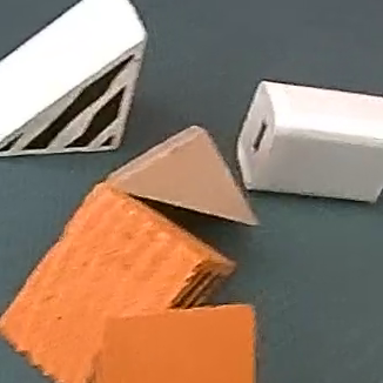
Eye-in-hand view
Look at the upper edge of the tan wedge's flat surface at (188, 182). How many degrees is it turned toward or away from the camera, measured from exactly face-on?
4 deg toward the camera
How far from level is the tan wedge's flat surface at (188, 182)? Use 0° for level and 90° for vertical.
49 deg
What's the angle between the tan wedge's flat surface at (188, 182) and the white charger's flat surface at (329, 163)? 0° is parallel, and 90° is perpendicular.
42 deg
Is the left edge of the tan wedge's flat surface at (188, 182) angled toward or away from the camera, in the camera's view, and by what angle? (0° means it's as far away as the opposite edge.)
6 deg toward the camera
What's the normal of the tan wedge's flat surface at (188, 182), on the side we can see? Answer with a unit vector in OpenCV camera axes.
(0.11, 0.08, -0.99)
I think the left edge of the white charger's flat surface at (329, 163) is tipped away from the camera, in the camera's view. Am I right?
no
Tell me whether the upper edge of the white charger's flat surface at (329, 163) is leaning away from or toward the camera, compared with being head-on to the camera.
toward the camera
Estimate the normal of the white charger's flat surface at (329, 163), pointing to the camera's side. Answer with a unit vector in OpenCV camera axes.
(0.09, 0.73, -0.68)
